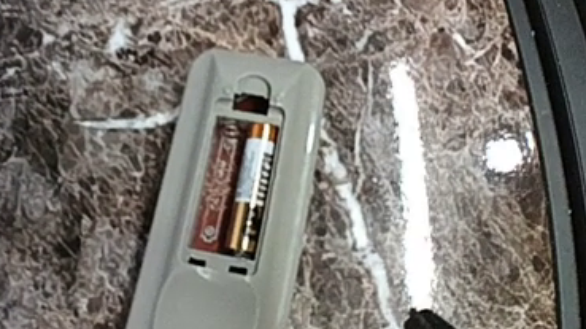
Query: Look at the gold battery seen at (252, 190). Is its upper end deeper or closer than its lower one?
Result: deeper
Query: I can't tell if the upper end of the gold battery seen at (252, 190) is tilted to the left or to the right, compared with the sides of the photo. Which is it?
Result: right
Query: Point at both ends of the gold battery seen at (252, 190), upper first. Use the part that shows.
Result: (263, 123) and (239, 256)
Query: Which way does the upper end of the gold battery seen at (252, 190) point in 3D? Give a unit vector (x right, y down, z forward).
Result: (0.13, -0.95, 0.29)
